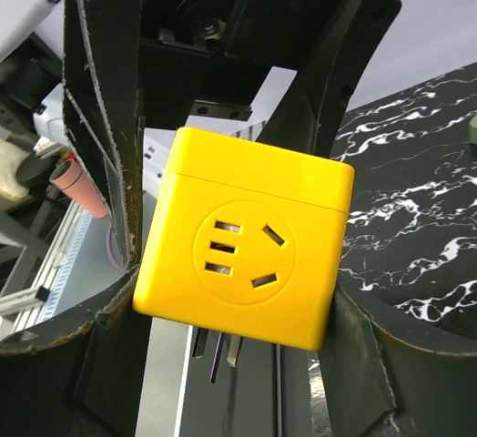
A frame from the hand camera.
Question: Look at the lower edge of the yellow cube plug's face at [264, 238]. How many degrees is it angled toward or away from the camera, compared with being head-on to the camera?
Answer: toward by 4°

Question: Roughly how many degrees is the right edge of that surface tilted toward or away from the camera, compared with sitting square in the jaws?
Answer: away by 3°

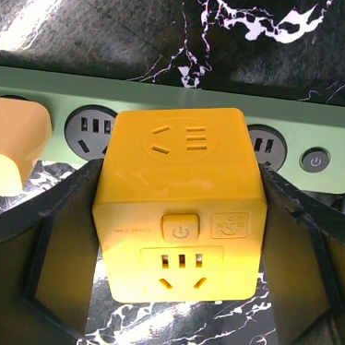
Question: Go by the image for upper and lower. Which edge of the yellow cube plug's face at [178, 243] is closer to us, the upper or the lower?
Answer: upper

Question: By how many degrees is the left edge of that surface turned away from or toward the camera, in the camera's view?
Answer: 0°

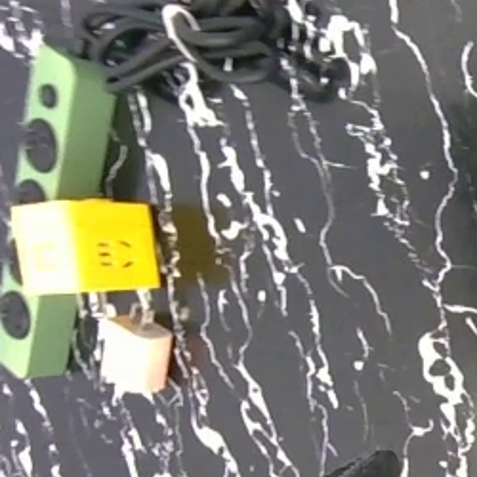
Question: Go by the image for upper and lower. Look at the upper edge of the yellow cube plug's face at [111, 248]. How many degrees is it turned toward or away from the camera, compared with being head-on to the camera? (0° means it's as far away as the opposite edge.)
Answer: away by 4°

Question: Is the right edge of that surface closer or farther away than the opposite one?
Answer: farther away

